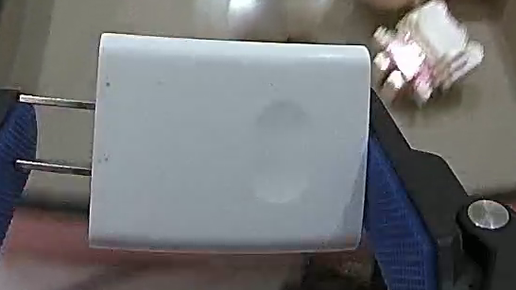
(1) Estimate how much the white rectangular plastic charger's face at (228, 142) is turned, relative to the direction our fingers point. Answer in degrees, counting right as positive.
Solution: 3
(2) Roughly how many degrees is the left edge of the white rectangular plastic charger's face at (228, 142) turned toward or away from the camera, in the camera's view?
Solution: Toward by 8°.
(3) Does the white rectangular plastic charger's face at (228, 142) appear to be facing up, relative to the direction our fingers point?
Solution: Yes.
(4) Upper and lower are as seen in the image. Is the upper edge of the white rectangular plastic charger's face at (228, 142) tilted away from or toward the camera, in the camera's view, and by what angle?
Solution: Toward by 8°.
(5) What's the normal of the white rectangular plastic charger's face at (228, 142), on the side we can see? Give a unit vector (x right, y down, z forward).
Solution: x=0.19, y=0.13, z=-0.97
